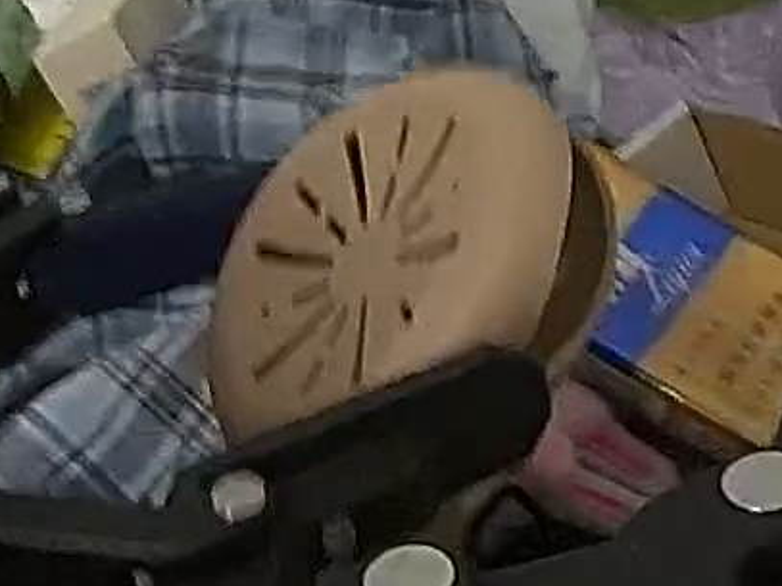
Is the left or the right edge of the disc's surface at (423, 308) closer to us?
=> Right
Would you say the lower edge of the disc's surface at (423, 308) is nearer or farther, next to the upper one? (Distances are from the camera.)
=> Nearer
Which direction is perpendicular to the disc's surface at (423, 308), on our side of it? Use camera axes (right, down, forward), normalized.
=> (-0.67, -0.48, -0.57)
